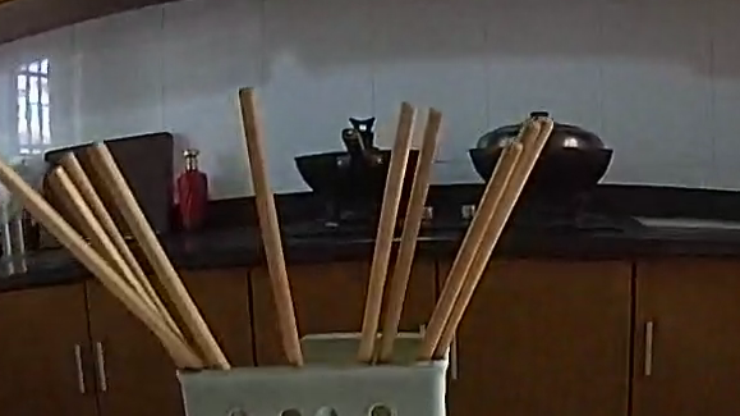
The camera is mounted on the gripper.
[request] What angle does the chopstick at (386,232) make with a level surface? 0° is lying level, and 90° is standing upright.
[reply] 63 degrees.
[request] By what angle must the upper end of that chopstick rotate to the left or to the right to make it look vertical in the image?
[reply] Turn it left by 10 degrees.
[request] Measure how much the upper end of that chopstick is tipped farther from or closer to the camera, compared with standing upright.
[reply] Closer by 25 degrees.
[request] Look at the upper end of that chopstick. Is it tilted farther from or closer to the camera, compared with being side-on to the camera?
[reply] Closer.
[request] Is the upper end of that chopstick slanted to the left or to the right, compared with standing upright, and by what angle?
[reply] Right by 11 degrees.
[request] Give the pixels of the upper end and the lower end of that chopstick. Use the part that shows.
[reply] (410,103) and (364,363)
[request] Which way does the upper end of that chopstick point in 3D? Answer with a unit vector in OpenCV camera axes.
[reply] (0.14, -0.89, -0.43)
